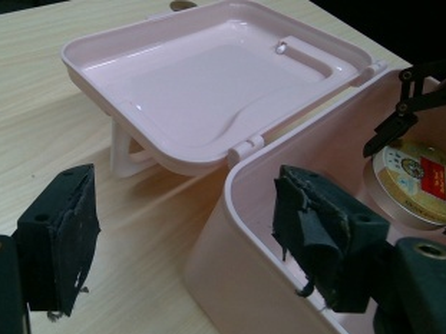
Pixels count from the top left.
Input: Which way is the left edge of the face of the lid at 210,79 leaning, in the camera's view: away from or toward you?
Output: toward me
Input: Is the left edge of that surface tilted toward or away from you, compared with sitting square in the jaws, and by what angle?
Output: 4° toward me
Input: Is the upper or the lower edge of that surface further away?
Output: the upper edge
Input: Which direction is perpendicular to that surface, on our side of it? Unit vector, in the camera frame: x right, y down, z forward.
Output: x=0.21, y=-0.64, z=-0.73
